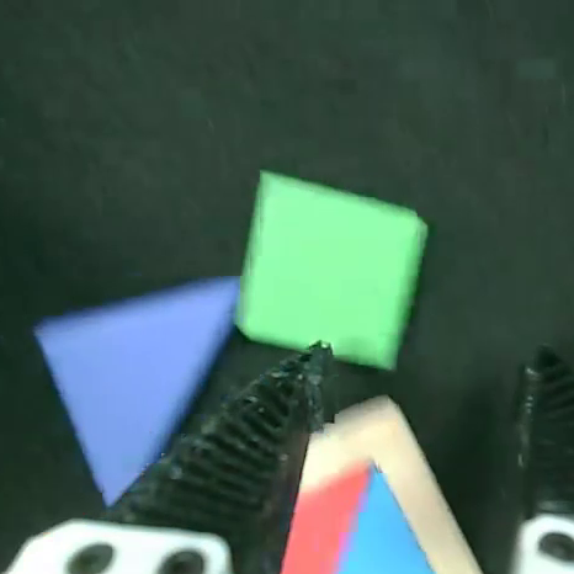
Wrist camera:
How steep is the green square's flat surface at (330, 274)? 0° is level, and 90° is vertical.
1°
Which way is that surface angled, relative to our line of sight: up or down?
down
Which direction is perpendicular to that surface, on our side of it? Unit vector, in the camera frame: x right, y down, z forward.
[-0.10, 0.20, -0.98]
